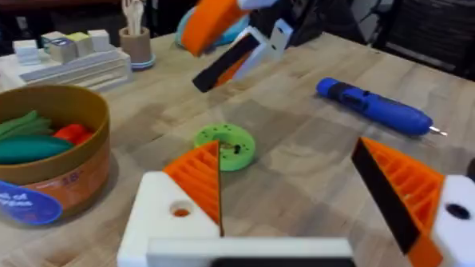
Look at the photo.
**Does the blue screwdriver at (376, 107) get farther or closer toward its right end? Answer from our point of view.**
Closer

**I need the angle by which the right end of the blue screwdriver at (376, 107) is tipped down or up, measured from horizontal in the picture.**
Down by 23 degrees

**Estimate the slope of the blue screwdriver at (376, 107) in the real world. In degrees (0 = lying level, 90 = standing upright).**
1 degree

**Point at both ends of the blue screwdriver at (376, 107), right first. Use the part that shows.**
(445, 137) and (318, 82)

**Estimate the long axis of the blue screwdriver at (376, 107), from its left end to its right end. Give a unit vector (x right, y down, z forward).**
(0.75, 0.47, -0.46)

